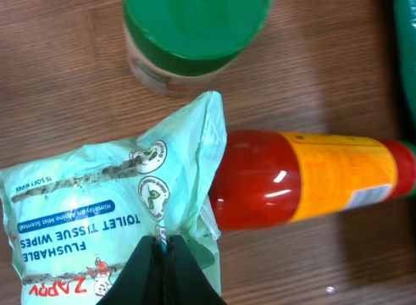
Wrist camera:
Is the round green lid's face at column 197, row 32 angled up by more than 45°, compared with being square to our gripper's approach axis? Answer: No
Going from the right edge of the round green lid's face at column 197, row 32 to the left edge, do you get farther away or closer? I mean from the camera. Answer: Closer
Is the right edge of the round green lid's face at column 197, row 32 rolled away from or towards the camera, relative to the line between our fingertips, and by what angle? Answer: 4° away from the camera
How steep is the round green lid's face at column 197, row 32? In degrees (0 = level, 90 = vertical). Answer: 2°
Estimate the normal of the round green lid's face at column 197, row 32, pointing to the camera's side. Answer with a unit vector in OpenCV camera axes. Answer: [0.23, 0.04, -0.97]
